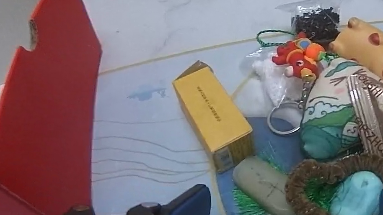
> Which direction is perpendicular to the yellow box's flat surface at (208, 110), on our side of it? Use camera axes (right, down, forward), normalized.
x=-0.20, y=-0.61, z=-0.76
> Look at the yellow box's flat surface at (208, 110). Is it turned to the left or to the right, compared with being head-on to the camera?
Left
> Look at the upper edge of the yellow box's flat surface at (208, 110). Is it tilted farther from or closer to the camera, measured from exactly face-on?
Farther
